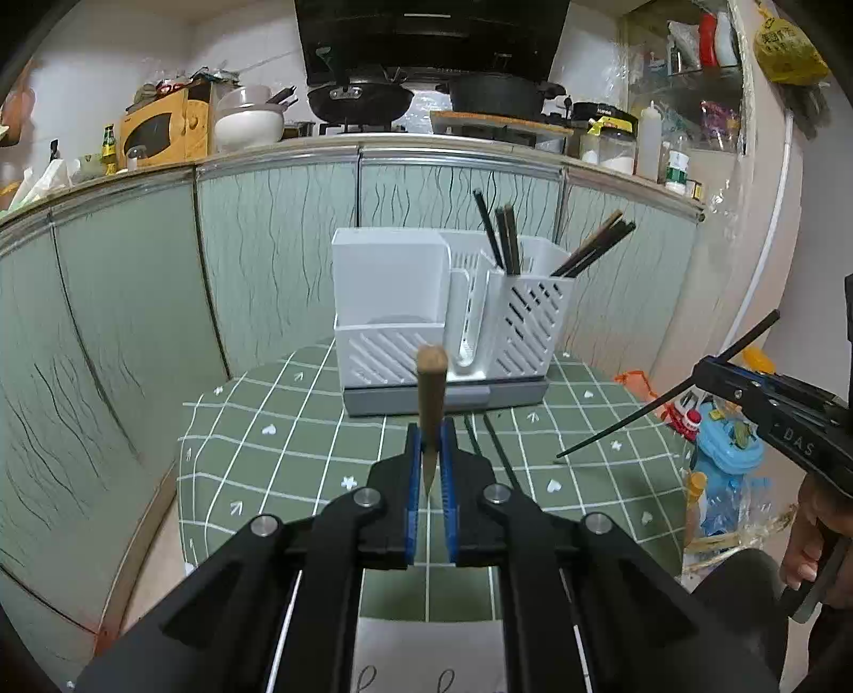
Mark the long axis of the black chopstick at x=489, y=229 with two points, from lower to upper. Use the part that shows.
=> x=501, y=269 and x=476, y=189
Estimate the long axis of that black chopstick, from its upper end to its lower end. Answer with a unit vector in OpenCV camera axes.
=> [0.36, 0.58, 0.73]
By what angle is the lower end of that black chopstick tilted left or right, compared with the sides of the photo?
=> Right by 17 degrees
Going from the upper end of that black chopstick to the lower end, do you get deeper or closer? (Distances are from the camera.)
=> Deeper
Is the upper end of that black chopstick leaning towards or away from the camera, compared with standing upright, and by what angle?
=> Towards the camera by 25 degrees
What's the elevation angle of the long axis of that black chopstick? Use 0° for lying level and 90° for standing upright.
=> 58 degrees
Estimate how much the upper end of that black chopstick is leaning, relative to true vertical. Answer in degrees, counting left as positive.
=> 22
